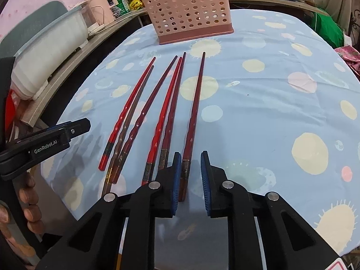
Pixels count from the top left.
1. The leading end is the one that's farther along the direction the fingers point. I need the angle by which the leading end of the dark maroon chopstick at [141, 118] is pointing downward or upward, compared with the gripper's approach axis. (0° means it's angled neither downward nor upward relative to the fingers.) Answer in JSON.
{"direction": "up", "degrees": 42}
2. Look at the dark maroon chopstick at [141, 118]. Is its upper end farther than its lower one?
Yes
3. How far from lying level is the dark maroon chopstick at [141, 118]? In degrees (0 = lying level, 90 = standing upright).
0 degrees
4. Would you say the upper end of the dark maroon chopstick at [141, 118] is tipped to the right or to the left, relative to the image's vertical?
Right
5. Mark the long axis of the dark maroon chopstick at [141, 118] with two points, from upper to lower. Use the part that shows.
[176, 55] and [112, 183]
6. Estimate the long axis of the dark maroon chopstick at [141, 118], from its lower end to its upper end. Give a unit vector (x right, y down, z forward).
(0.29, -0.86, 0.42)
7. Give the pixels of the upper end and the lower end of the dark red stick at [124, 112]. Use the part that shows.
[155, 57] and [100, 170]
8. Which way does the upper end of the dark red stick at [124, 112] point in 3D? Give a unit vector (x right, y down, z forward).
(0.19, -0.86, 0.47)
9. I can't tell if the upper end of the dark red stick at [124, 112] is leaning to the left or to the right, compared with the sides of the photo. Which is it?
Right
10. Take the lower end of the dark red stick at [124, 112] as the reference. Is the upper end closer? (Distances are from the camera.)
No
